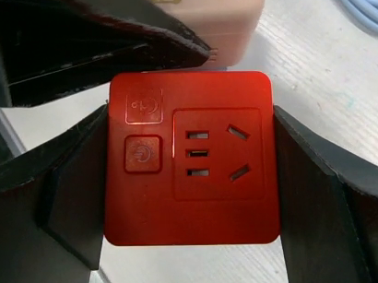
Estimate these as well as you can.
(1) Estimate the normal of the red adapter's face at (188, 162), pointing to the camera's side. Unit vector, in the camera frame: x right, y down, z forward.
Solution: x=-0.01, y=-0.13, z=-0.99
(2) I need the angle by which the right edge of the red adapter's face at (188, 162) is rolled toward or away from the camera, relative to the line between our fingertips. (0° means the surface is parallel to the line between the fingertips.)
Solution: 1 degree away from the camera
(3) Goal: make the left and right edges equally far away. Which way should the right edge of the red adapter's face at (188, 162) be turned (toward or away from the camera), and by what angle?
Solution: 0 degrees
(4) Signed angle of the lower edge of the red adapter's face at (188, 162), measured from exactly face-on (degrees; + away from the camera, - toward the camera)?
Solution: -4
